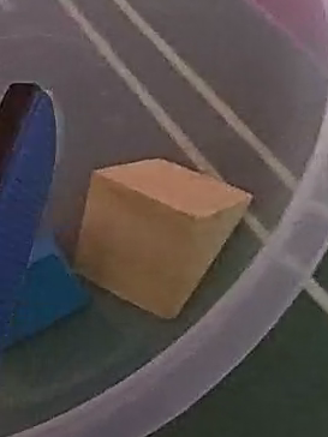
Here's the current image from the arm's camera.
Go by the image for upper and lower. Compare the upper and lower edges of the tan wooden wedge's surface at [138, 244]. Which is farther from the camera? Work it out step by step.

Normal (right, down, forward): x=-0.46, y=0.27, z=-0.85
Result: The lower edge

